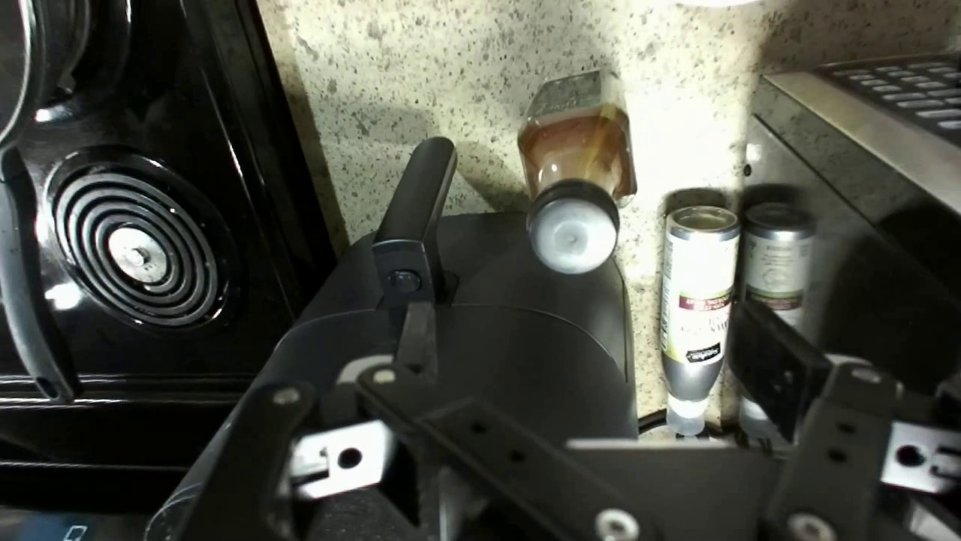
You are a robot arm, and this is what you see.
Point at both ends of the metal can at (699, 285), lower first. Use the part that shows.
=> (692, 364) and (706, 206)
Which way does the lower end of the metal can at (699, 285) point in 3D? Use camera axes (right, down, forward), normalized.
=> [0.12, 0.86, 0.49]
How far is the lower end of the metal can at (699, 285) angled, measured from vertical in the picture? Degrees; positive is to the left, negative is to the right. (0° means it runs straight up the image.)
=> 5
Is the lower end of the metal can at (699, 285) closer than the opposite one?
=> no
